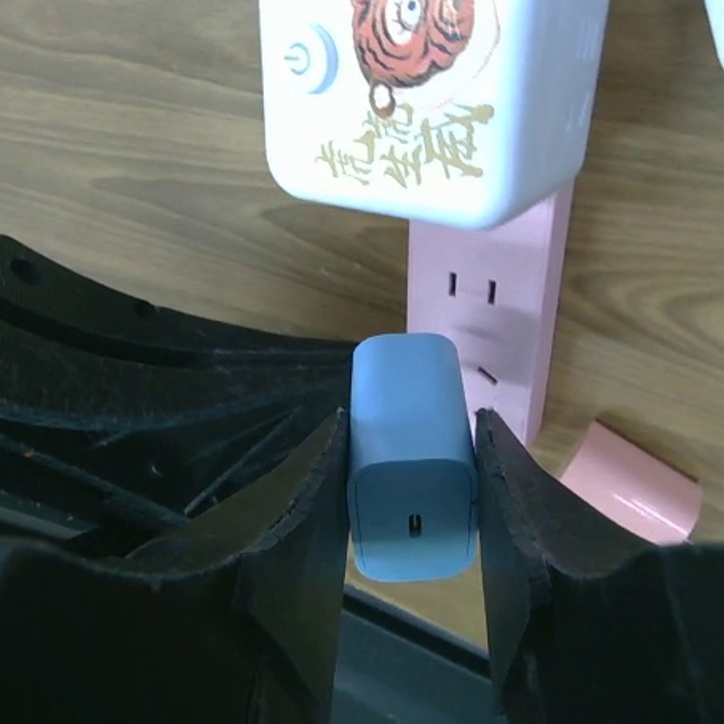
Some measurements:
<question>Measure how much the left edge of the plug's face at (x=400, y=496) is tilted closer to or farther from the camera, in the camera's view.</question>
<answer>Farther by 1 degree</answer>
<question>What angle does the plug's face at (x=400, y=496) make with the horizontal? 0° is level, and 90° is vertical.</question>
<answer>28 degrees</answer>
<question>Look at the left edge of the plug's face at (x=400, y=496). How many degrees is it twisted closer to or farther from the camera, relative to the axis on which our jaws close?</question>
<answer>Closer by 2 degrees</answer>
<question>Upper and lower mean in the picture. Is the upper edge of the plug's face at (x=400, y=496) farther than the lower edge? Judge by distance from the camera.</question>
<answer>No</answer>
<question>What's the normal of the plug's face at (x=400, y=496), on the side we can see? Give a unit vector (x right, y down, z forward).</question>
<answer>[-0.07, 0.49, -0.87]</answer>
